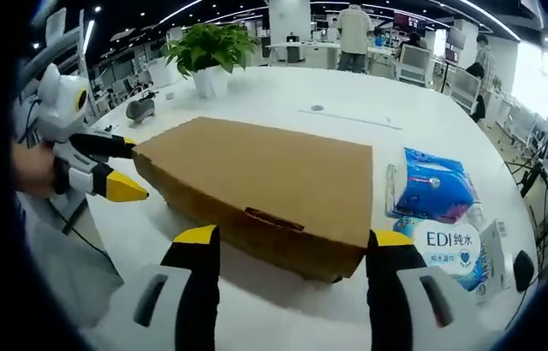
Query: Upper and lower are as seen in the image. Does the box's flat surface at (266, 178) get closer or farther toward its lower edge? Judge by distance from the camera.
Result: closer
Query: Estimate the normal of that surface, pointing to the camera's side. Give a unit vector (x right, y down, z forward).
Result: (-0.04, -0.81, -0.59)
